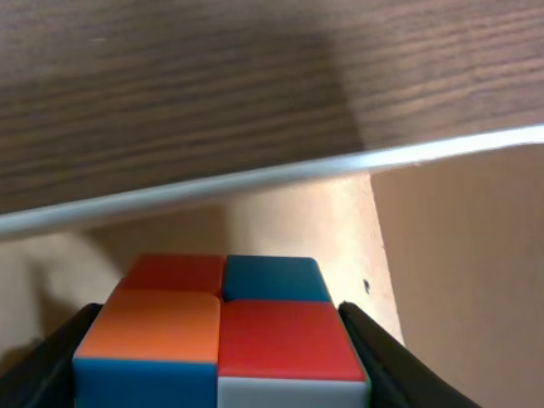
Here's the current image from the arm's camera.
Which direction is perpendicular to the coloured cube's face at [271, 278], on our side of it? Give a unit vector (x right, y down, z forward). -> (0.10, -0.96, -0.26)
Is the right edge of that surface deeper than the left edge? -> yes
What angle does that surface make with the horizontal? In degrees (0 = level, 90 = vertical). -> 71°
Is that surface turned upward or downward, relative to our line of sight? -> upward
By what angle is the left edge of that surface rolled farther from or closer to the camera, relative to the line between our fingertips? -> closer to the camera by 3°
